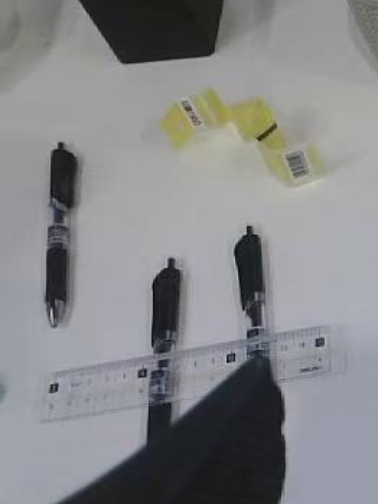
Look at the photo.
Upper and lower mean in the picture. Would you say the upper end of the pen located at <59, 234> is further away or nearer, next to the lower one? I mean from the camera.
Further away
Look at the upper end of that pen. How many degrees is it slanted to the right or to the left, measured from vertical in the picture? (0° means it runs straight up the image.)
To the right by 4°
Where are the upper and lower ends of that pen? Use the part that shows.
<65, 143> and <53, 326>
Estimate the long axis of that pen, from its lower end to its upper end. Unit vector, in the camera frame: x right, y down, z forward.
(-0.04, -0.82, 0.57)
